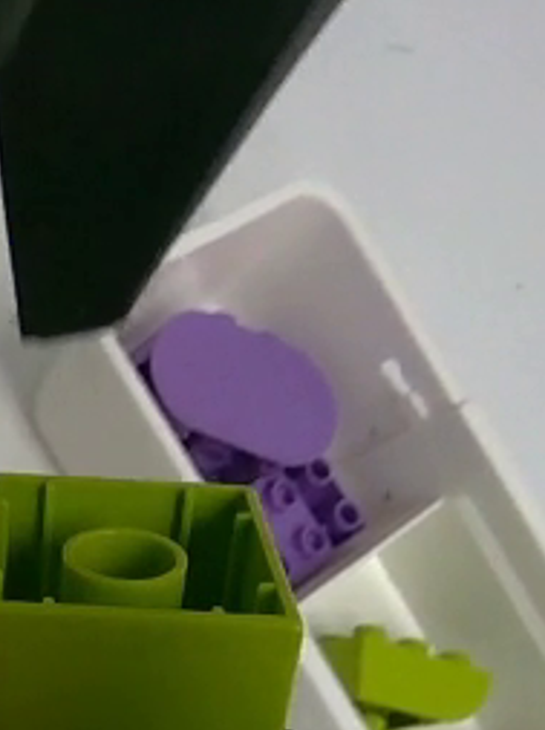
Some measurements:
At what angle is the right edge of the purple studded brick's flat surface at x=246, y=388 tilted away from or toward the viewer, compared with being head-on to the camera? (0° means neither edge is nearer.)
Away by 35°
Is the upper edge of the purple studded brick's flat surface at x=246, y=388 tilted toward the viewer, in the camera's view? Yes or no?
No
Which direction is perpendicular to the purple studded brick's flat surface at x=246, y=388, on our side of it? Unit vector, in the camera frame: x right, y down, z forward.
(0.55, -0.39, -0.74)
